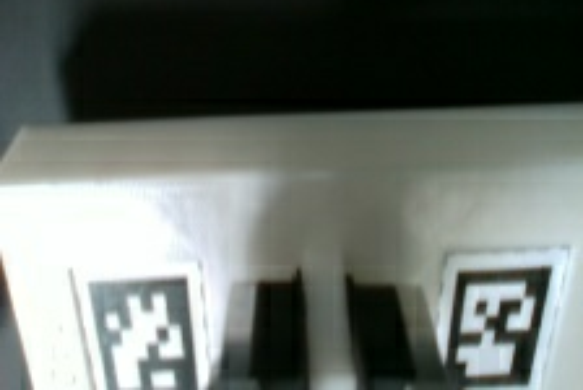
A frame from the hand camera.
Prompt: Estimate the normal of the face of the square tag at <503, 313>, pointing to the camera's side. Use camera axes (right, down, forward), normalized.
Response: x=0.01, y=0.56, z=-0.83

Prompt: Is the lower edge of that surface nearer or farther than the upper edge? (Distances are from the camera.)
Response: farther

